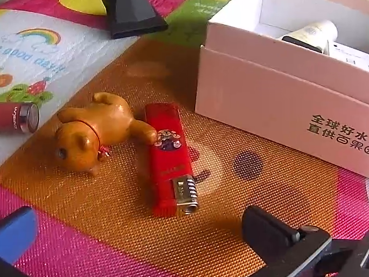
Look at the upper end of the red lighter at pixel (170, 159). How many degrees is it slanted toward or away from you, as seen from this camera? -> 43° away from me
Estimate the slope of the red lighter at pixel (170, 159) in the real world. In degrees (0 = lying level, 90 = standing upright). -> 0°
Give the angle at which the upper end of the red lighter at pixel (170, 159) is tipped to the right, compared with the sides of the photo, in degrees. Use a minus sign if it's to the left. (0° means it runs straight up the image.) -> -6
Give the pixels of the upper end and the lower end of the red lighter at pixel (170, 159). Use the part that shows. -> (164, 101) and (176, 217)
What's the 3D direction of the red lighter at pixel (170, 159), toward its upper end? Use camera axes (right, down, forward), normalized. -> (-0.12, -0.70, 0.71)
